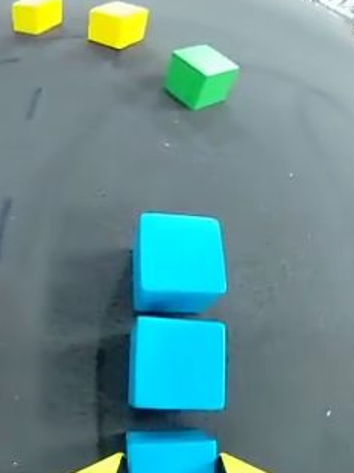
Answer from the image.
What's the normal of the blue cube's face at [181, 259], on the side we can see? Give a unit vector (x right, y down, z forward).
x=0.21, y=-0.46, z=-0.86
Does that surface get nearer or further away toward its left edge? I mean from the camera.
Nearer.
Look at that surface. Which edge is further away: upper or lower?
Upper.
